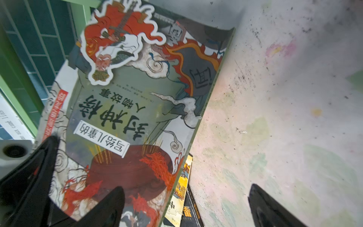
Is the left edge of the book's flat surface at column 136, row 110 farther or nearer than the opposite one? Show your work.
Normal (right, down, forward): (-0.11, -0.19, -0.97)
Result: farther
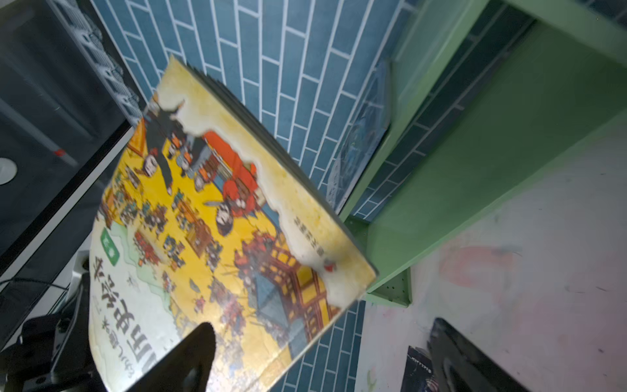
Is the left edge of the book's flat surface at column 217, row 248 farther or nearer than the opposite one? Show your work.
Normal (right, down, forward): (-0.44, -0.02, -0.90)
Result: farther
